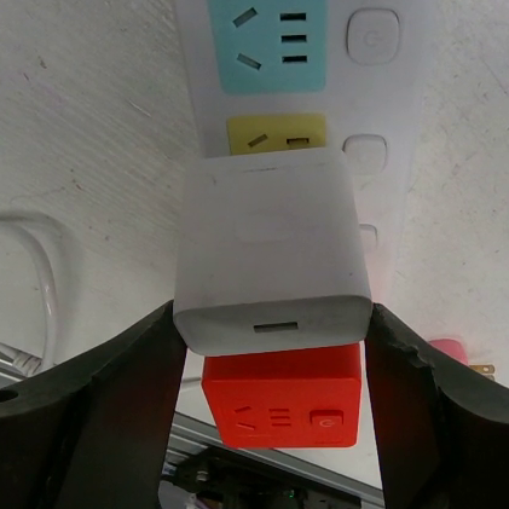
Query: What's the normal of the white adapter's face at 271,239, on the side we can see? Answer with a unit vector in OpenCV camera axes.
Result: (-0.17, -0.55, -0.82)
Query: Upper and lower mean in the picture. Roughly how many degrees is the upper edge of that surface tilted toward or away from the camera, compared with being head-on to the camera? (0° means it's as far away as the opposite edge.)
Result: Away from the camera by 35 deg.
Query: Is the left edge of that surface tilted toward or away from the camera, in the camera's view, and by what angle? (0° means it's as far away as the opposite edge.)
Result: Away from the camera by 10 deg.
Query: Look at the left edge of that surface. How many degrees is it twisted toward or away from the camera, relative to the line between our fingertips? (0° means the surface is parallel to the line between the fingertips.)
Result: Away from the camera by 6 deg.
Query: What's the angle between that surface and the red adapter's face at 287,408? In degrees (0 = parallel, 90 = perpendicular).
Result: 77 deg.
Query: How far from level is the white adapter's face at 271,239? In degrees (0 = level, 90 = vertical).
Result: 78 deg.
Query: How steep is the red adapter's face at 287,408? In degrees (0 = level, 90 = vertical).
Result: 1 deg.
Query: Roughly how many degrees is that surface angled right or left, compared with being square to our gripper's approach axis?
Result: Left by 1 deg.
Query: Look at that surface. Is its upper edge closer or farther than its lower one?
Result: Closer.
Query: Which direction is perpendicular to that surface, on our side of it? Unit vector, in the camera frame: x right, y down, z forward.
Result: (-0.08, 0.69, -0.72)
